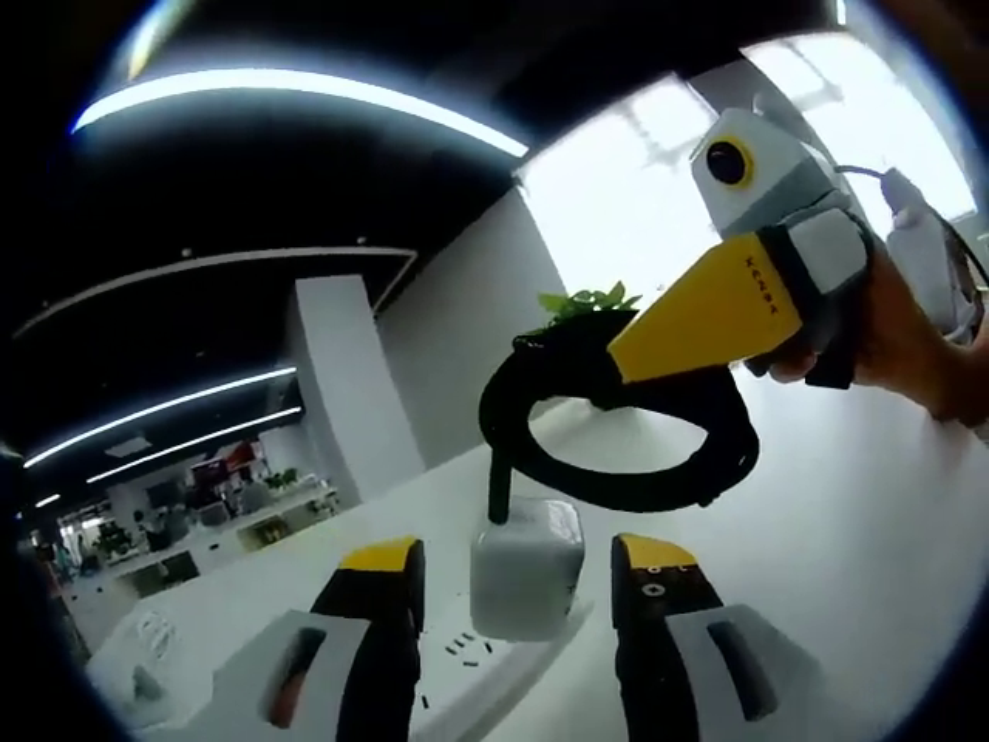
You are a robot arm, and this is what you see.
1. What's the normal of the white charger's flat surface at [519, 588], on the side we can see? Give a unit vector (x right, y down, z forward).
[-0.13, 0.01, -0.99]
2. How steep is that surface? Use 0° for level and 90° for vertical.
87 deg
